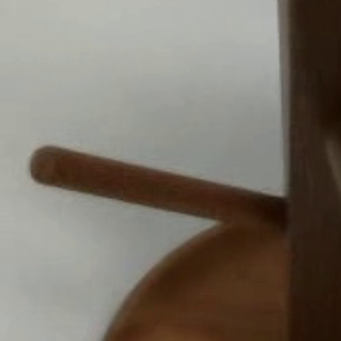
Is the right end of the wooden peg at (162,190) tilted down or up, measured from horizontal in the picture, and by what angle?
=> down by 12°
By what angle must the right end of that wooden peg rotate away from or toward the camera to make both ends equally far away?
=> turn it toward the camera by 20°
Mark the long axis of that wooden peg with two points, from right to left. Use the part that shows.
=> (285,216) and (30,162)
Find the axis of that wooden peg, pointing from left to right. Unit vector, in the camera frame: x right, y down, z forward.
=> [0.91, 0.23, 0.35]
